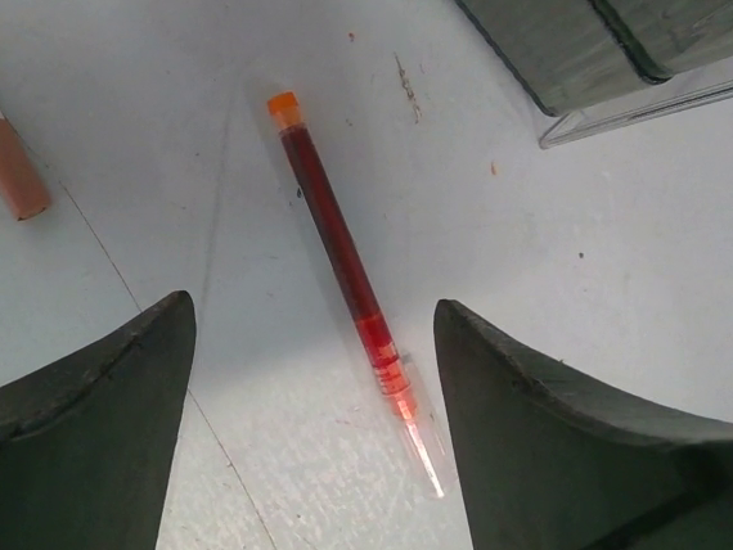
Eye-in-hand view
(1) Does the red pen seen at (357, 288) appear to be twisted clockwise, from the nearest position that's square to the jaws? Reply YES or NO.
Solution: NO
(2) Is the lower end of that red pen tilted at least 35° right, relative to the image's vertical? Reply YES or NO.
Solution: NO
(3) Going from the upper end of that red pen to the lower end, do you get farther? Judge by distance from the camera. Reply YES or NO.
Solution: YES
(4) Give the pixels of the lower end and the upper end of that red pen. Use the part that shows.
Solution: (445, 495) and (276, 96)
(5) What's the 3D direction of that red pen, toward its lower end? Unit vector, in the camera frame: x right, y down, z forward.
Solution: x=0.38, y=0.91, z=0.17
